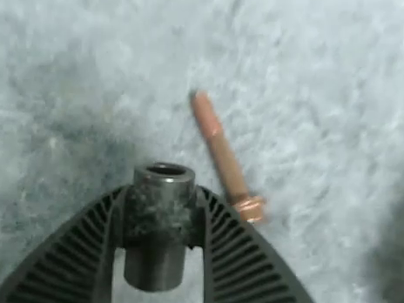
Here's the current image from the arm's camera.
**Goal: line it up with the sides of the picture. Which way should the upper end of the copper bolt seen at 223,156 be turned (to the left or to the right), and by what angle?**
Turn it to the right by 23°

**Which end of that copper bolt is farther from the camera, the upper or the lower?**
The upper end

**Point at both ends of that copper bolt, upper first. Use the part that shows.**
195,92 and 252,223

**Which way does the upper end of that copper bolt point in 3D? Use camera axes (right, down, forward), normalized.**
(-0.34, -0.85, 0.40)

